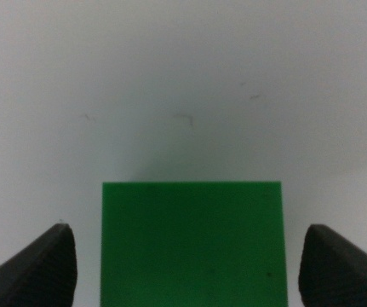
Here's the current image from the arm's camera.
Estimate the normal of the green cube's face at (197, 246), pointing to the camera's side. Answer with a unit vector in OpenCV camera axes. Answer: [0.07, -0.13, -0.99]
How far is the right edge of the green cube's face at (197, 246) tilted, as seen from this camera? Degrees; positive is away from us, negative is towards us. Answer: 6
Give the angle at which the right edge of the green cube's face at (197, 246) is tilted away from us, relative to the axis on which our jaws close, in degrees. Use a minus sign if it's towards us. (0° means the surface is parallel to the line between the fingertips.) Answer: 1
